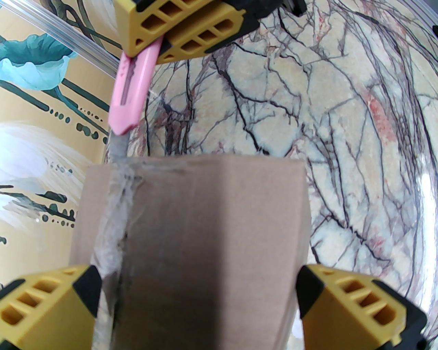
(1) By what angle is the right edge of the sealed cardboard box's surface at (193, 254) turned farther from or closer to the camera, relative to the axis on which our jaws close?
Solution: 24 degrees closer
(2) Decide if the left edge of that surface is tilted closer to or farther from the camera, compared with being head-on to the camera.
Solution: Farther
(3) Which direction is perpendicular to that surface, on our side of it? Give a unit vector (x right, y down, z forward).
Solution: [-0.29, -0.38, -0.88]
